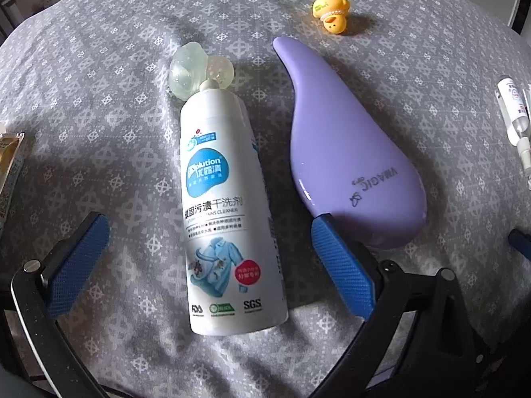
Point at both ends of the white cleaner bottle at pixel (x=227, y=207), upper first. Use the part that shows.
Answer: (x=208, y=79) and (x=243, y=333)
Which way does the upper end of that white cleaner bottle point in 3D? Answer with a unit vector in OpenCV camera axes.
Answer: (-0.20, -0.93, 0.31)
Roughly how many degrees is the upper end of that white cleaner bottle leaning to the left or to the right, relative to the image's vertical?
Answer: To the left by 8°.
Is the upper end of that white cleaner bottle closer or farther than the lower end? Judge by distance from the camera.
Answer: Farther.
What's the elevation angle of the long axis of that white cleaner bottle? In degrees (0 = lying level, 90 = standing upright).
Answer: 1°.
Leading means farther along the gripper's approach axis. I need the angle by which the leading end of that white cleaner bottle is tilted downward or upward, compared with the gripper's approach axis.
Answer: Upward by 41°.
